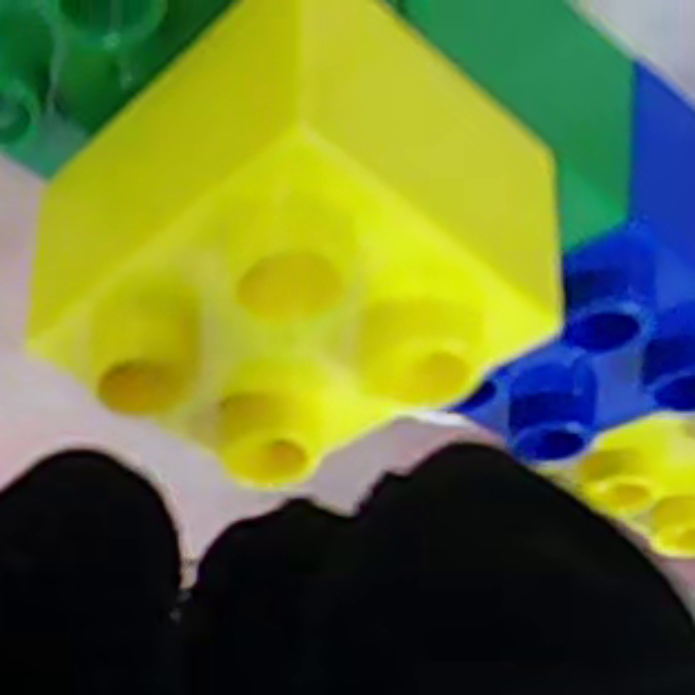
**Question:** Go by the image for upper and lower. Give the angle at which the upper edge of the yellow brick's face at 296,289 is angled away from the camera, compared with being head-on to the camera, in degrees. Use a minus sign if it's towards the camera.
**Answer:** -38

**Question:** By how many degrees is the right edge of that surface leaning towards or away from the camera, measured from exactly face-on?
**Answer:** 7° away

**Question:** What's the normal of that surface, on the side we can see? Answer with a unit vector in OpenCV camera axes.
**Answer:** [0.12, 0.65, -0.75]

